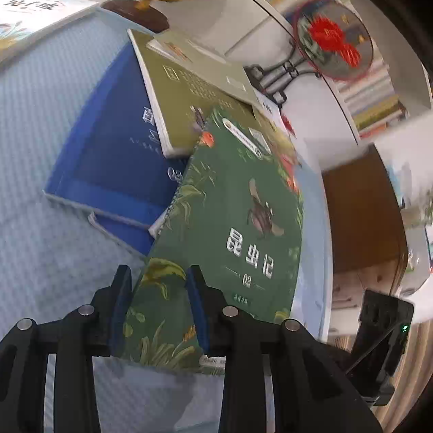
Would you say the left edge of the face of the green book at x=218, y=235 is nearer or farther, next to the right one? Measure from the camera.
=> Nearer
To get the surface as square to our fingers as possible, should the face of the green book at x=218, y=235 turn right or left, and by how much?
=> Turn it 28 deg left
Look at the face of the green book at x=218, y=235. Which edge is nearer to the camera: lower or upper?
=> The lower edge
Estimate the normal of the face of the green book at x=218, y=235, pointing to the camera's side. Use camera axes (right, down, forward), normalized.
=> (0.66, -0.21, -0.72)
